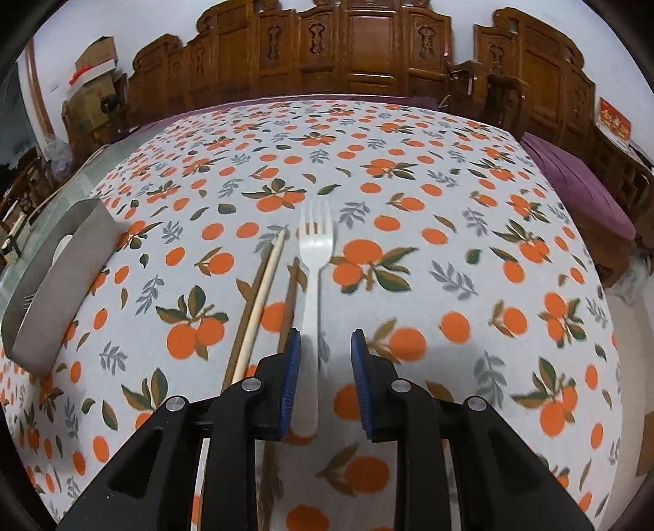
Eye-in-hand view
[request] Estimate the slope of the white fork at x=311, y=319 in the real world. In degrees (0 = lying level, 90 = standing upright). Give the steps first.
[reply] Ends: upper x=318, y=201; lower x=305, y=437
Axis, lower to upper (right, down, forward): x=0.02, y=-0.78, z=0.63
Up: x=-0.06, y=-0.63, z=-0.77
Result: 0°
